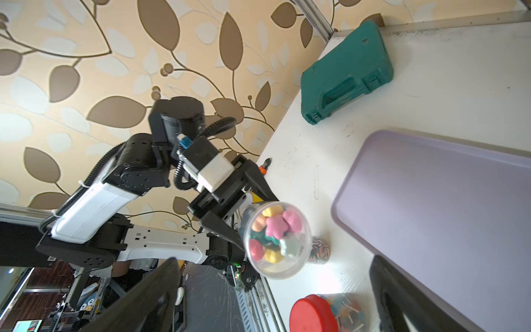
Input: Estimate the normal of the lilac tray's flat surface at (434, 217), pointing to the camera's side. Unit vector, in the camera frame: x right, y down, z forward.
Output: (-0.77, -0.35, -0.54)
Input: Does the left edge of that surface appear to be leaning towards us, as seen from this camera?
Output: no
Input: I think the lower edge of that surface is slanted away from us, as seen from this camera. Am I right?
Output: no
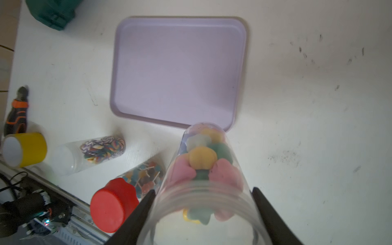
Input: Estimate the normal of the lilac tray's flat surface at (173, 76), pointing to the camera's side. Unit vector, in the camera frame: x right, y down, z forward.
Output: (-0.24, 0.05, -0.97)
